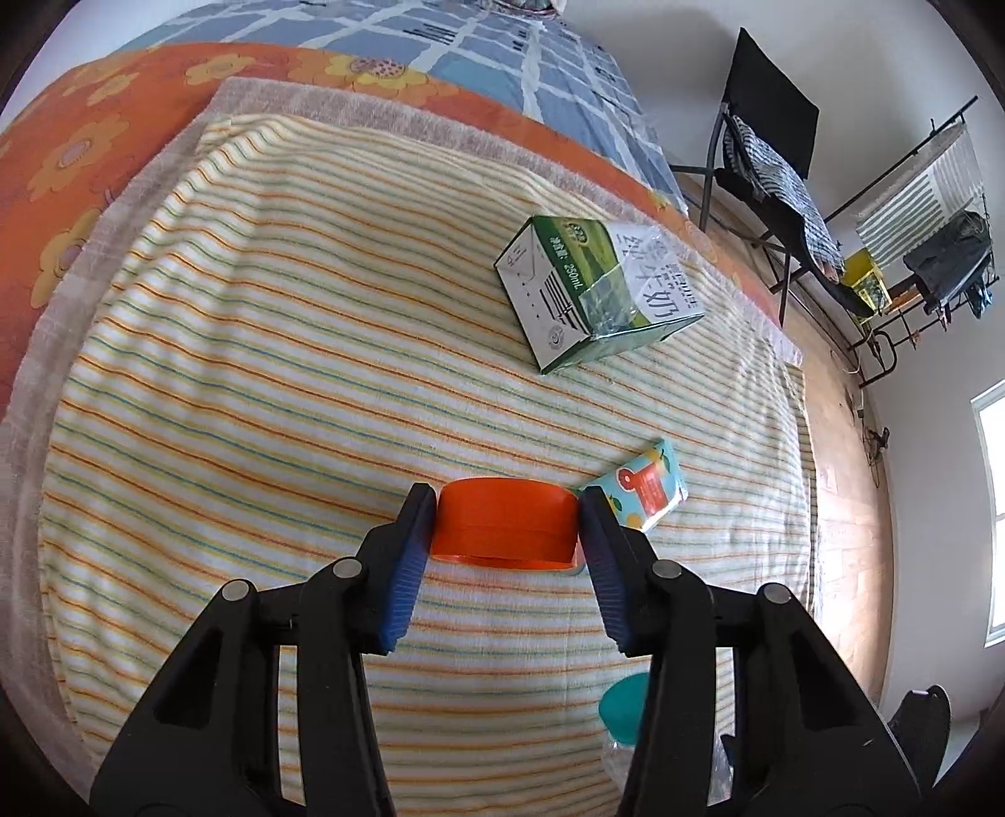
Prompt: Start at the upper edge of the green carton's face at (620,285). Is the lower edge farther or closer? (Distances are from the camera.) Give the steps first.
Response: Normal (right, down, forward): x=0.49, y=-0.26, z=-0.83
Result: Closer.

